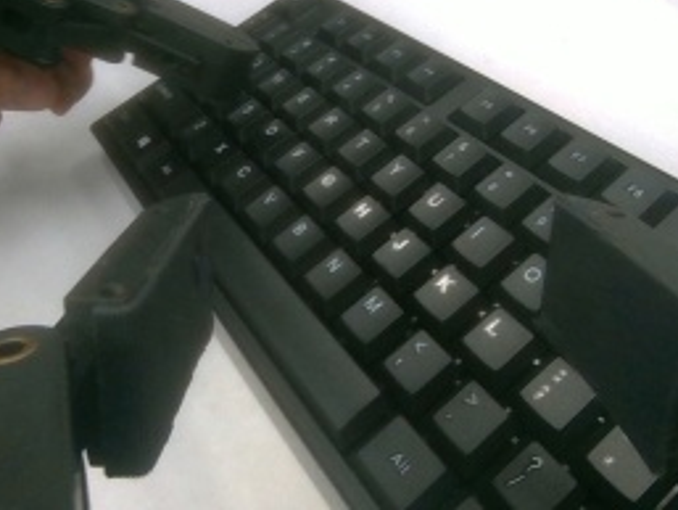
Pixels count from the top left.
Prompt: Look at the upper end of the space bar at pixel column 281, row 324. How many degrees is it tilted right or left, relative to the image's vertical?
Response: left by 37°

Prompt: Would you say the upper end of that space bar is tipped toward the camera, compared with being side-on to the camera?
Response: no

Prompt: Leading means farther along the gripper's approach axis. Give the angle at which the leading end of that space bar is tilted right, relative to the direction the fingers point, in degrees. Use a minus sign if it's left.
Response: -35

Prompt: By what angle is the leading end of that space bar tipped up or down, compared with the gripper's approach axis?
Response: up by 22°

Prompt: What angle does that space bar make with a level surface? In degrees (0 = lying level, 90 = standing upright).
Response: 1°

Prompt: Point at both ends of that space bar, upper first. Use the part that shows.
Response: column 205, row 221 and column 362, row 432

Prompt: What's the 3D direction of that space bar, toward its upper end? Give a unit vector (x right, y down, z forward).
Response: x=-0.56, y=-0.60, z=0.57

